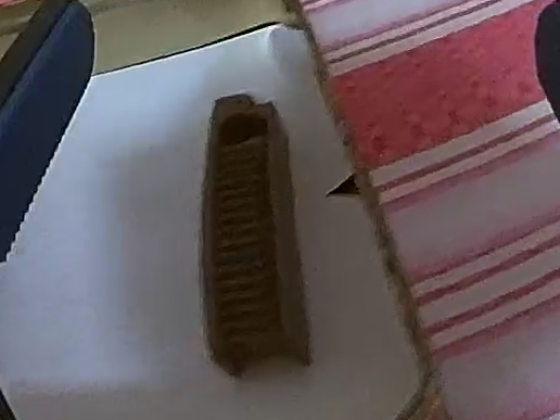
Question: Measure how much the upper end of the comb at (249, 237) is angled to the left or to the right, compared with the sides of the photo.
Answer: 3° left

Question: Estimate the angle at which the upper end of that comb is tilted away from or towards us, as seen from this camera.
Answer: 36° away

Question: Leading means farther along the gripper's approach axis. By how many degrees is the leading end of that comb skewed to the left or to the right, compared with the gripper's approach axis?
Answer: 5° left

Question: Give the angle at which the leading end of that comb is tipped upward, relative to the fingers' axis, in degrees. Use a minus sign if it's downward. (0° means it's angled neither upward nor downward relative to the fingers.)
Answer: 5

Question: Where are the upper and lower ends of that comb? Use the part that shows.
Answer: (244, 94) and (256, 376)

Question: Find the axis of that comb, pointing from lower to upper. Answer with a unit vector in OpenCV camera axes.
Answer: (-0.06, -0.80, 0.59)

